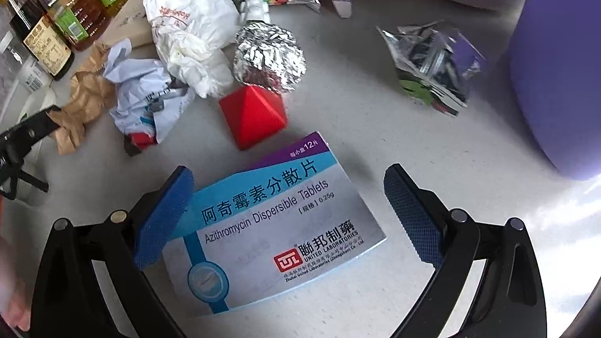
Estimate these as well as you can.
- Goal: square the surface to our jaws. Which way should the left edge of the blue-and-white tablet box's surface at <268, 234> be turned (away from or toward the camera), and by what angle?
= turn it 10° toward the camera
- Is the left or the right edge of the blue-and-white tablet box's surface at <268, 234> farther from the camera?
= left
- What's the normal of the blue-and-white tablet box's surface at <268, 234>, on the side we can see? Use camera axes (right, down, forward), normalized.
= (-0.13, -0.28, -0.95)
